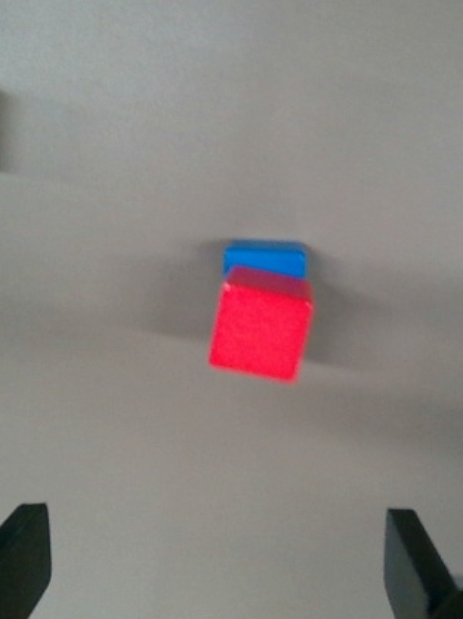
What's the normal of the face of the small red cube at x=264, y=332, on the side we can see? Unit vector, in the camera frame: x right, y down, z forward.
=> [-0.11, 0.30, -0.95]
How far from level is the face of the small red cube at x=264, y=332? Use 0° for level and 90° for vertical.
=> 2°
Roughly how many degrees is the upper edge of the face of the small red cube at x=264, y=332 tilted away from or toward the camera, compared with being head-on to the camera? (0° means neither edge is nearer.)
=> toward the camera by 20°
